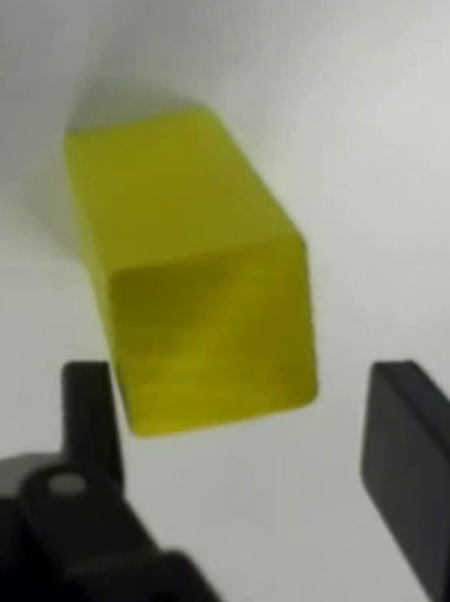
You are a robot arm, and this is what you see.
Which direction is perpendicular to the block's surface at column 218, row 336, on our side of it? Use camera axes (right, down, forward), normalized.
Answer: (0.20, 0.42, -0.89)
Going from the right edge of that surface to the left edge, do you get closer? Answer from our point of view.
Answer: Yes.
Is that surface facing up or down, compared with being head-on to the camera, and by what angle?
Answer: 27° down.
